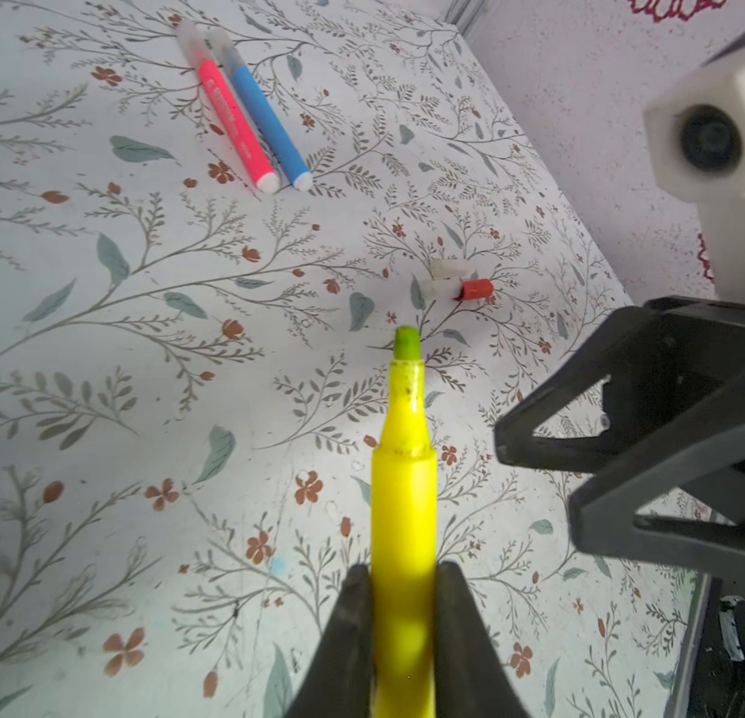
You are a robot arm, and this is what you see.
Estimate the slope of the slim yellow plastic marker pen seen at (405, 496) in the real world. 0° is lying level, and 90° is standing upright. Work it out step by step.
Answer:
Ends: lower (401, 717); upper (408, 326)
Axis, upper to lower (right, down, forward): x=-0.02, y=1.00, z=-0.09
Up: x=0.47, y=-0.41, z=-0.78
Result: 20 degrees
